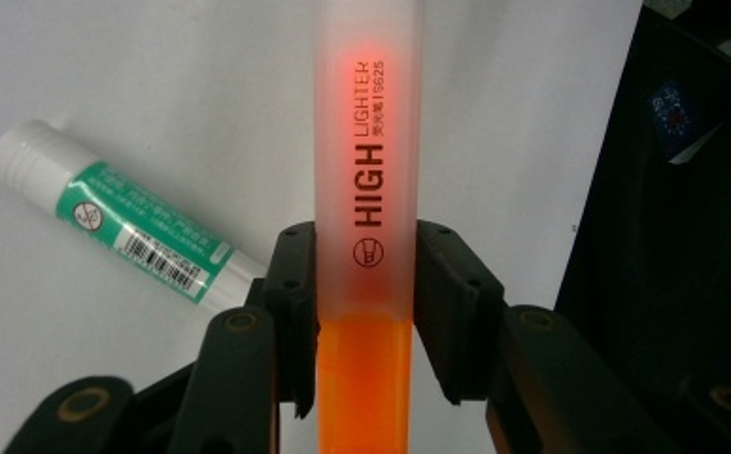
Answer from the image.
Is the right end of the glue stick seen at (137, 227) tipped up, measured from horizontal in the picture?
No.

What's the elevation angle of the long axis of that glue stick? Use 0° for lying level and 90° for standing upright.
1 degree.

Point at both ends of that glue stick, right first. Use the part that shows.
(247, 298) and (1, 138)

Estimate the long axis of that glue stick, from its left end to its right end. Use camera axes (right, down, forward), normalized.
x=0.81, y=0.56, z=0.18

